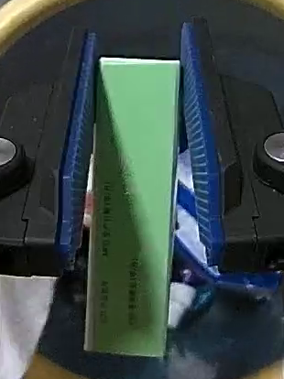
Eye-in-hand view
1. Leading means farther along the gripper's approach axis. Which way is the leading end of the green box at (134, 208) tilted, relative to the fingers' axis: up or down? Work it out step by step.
Ends: upper (147, 59); lower (119, 354)
Axis, lower to upper (right, down, forward): [0.09, -0.98, -0.18]
Fingers: [0.00, -0.69, 0.72]
Result: Up
